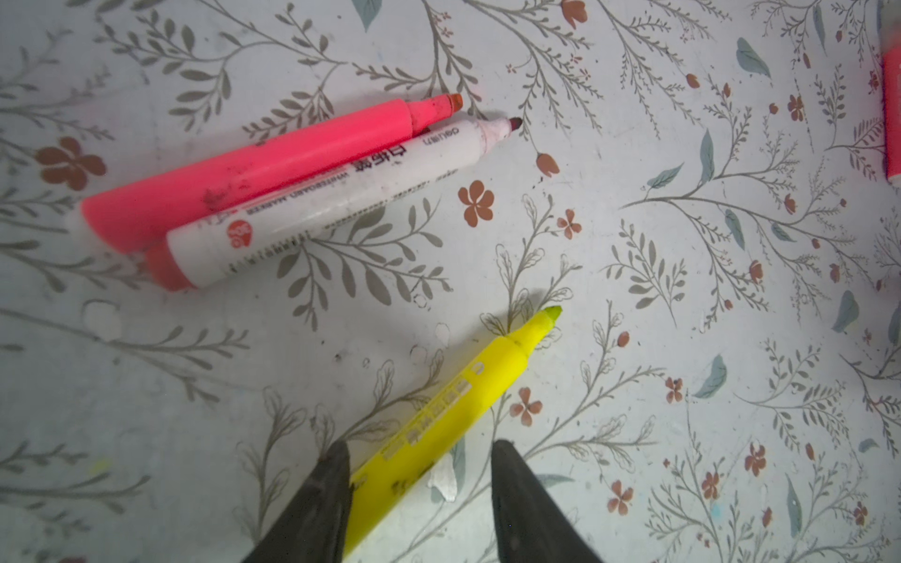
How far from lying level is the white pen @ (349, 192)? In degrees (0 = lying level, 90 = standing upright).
0 deg

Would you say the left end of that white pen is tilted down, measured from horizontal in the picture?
yes

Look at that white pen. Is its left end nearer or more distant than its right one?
nearer

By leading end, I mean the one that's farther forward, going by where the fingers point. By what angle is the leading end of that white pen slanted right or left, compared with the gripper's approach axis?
right by 63 deg

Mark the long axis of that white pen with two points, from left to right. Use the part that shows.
(153, 277) and (520, 118)

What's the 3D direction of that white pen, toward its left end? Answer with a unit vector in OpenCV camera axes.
(-0.82, 0.45, -0.35)

